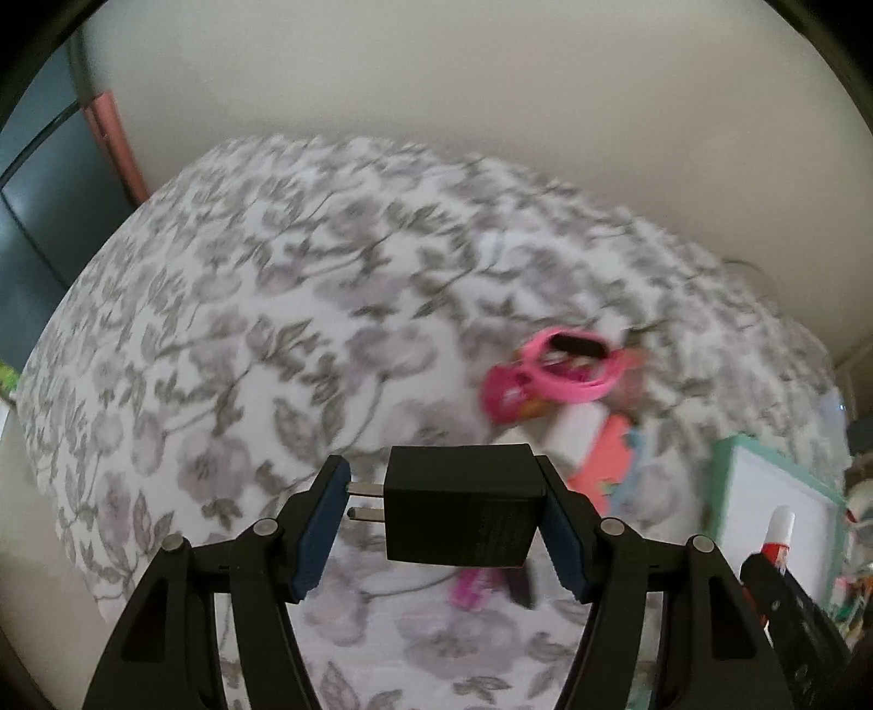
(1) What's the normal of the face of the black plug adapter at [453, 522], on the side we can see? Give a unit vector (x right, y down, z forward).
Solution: x=-0.10, y=0.14, z=-0.98
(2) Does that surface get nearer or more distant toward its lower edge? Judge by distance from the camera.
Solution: more distant
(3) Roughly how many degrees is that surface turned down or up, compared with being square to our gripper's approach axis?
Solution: up by 4 deg
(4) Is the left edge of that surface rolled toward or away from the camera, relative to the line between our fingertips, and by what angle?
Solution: away by 7 deg
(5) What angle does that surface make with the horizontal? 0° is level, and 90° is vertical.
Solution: 38 deg
